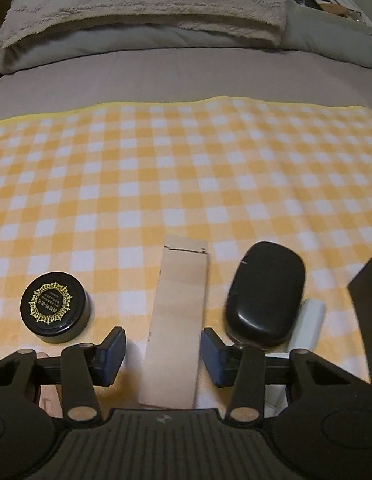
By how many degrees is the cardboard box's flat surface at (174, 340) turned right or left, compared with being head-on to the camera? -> Right by 3 deg
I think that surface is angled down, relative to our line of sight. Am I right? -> No
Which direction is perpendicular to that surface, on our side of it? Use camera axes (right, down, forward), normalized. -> [0.08, -0.62, -0.78]
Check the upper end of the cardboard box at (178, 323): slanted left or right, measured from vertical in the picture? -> Right
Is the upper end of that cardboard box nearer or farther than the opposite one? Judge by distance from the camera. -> Farther
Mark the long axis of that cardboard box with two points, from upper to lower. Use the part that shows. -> (191, 238) and (164, 408)
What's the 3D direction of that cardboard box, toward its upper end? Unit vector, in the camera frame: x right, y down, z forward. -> [0.12, -0.77, 0.63]
